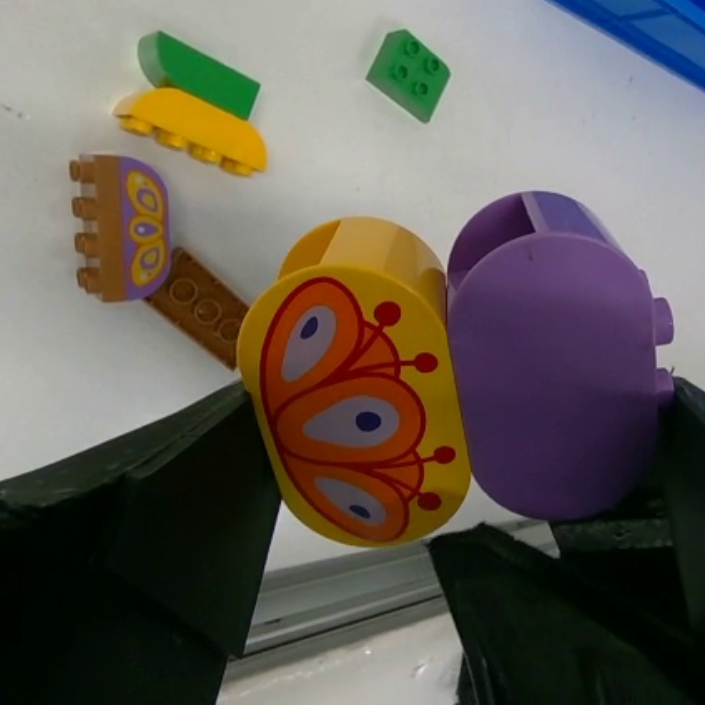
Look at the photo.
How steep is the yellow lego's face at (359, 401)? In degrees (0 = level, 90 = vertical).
40 degrees
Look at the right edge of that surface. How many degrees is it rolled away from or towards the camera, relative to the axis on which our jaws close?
away from the camera by 3 degrees
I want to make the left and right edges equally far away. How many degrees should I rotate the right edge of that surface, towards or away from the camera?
turn it away from the camera by 10 degrees
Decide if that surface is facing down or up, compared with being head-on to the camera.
down
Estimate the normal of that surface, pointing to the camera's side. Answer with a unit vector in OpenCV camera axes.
(-0.17, 0.43, -0.89)
